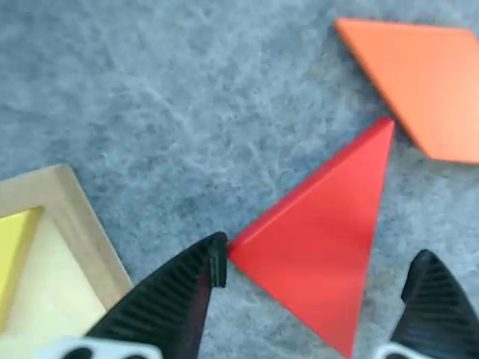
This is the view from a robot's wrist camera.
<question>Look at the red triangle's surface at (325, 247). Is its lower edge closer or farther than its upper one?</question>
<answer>farther</answer>
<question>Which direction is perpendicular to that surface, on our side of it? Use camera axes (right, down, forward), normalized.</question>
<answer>[-0.06, 0.38, -0.92]</answer>
